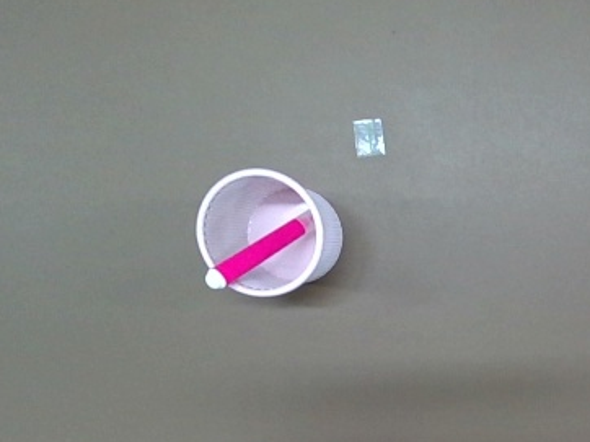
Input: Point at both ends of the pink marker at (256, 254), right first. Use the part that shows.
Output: (303, 223) and (208, 285)
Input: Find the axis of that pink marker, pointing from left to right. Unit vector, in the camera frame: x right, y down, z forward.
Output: x=0.62, y=-0.40, z=0.68
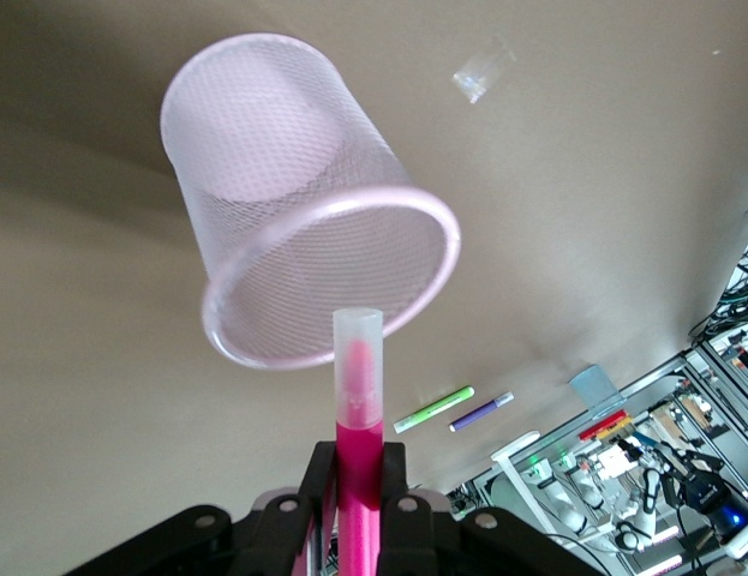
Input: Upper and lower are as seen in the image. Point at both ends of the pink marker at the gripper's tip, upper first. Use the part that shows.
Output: (360, 308) and (360, 575)
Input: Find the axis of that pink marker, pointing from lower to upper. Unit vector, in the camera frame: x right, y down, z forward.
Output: x=0.00, y=-0.99, z=-0.14
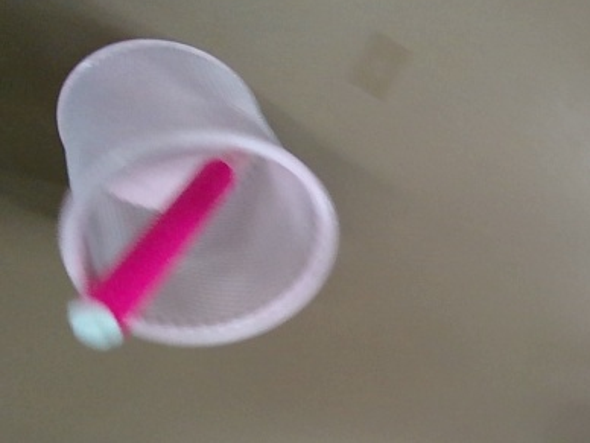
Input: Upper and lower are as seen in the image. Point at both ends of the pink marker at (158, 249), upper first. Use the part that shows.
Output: (228, 163) and (83, 342)
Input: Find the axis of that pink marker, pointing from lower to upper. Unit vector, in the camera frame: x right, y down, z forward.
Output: x=0.37, y=-0.61, z=0.71
